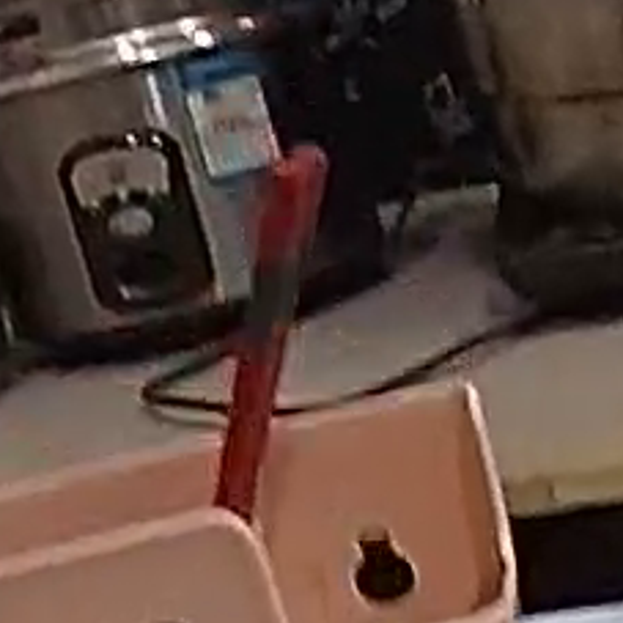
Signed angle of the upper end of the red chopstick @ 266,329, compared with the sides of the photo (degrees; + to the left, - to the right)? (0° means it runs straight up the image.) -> -11
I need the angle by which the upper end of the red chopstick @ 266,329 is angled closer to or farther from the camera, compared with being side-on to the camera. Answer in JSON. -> {"direction": "closer", "degrees": 18}
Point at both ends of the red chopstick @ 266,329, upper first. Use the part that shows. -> 302,143 and 229,515
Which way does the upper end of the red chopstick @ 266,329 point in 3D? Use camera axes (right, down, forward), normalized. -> (0.19, -0.94, -0.29)
